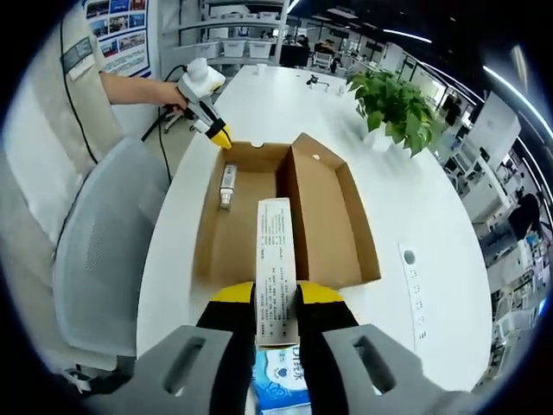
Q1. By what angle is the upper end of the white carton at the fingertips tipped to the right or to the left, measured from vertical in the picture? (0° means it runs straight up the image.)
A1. 1 deg to the left

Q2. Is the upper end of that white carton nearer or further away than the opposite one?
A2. further away

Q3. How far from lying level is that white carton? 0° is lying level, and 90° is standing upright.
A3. 7 deg

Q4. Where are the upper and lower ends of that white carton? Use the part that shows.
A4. (275,198) and (277,347)

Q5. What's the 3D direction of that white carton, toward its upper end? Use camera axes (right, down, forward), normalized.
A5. [-0.01, -0.88, 0.47]

